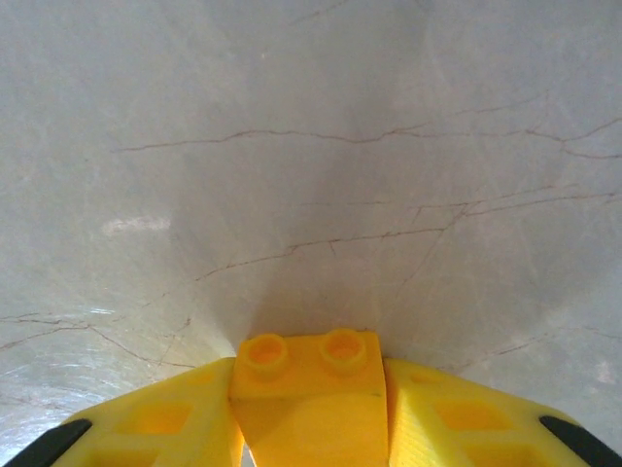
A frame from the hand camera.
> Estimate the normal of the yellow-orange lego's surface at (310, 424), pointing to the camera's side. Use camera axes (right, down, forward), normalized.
(-0.02, 0.50, -0.86)
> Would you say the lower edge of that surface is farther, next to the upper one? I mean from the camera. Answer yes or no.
Yes
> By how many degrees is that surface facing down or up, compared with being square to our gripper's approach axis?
Down by 4°
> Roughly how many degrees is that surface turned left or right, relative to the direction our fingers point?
Left by 2°
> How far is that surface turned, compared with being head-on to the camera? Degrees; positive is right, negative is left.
-3
